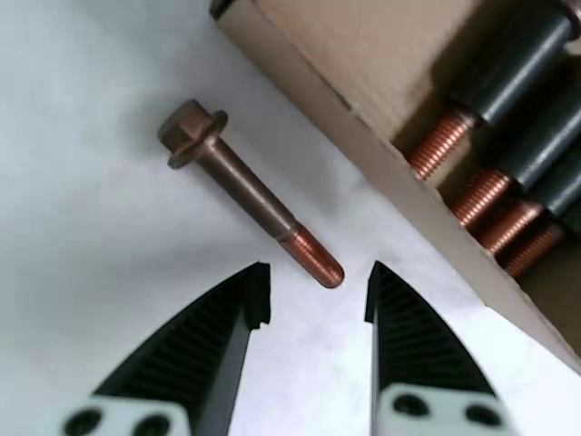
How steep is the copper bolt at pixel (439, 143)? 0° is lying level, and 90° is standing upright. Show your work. Ends: lower (413, 174); upper (467, 110)
Axis, upper to lower (right, down, forward): [-0.63, 0.77, 0.12]
Up: [0.25, 0.29, -0.92]
Result: 3 degrees
